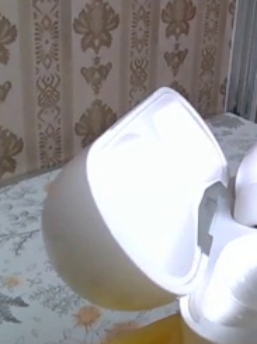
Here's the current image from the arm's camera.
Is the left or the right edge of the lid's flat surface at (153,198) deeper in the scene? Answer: Right
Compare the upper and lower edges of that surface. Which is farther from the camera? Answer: Upper
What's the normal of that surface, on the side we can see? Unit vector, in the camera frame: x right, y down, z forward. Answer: (0.74, -0.53, -0.41)
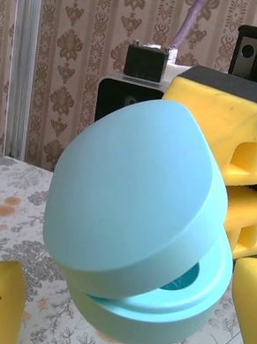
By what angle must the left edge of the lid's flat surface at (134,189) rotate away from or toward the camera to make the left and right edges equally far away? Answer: Turn it toward the camera by 26°
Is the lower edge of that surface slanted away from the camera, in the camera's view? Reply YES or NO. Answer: NO
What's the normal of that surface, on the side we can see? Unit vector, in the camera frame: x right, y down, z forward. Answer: (-0.39, -0.54, -0.74)
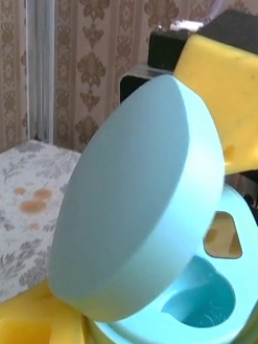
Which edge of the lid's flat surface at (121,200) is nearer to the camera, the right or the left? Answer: Right
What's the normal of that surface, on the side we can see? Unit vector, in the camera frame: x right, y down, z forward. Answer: (-0.77, -0.47, -0.43)
